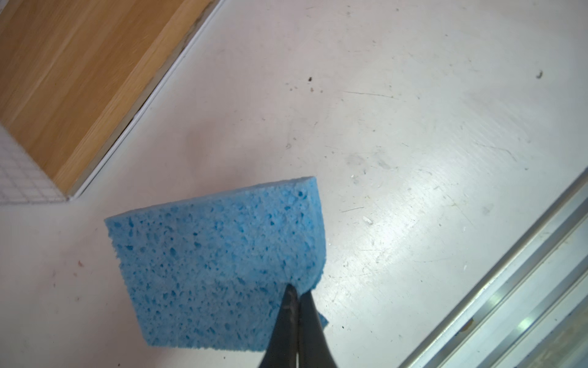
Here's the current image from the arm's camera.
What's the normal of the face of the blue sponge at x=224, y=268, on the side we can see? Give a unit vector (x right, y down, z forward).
x=-0.21, y=0.15, z=-0.97

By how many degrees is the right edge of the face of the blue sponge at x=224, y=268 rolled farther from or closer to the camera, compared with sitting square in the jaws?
12 degrees closer to the camera.

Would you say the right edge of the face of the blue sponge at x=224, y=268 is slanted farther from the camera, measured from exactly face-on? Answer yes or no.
No.

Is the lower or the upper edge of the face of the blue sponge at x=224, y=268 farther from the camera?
The lower edge.

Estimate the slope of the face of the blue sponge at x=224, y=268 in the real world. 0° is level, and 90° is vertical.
10 degrees.

